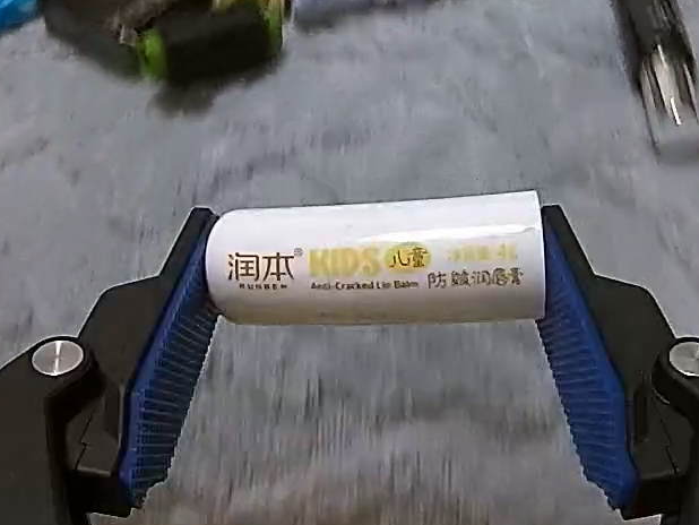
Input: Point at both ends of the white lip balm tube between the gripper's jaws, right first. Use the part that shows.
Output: [545, 262] and [203, 264]
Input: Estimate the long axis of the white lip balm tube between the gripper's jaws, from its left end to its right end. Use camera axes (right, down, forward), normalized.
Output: (0.99, 0.00, -0.15)
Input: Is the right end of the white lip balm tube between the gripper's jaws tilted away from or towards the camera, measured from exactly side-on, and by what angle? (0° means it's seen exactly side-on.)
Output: towards by 7°
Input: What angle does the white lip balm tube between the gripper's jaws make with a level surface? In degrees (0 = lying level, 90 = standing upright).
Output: 1°
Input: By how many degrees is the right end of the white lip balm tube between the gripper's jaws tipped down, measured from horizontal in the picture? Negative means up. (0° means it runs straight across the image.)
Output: 0
